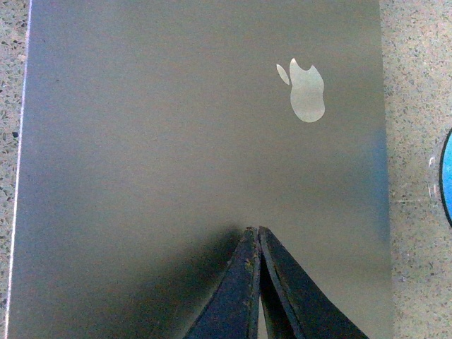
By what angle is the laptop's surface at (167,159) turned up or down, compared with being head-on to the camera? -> 7° up
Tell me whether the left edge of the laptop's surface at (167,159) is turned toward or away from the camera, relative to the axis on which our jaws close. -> toward the camera
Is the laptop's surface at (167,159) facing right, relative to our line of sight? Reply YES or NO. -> YES
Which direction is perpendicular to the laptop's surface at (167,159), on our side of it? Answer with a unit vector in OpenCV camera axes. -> (0.59, -0.09, -0.81)
